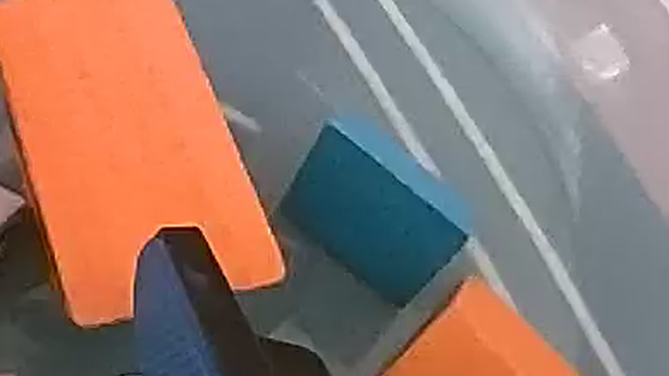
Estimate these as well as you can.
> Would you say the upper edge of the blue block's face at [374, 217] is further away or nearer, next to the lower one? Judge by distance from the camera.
nearer
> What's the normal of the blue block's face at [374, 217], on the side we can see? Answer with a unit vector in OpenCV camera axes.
(-0.47, 0.61, -0.64)
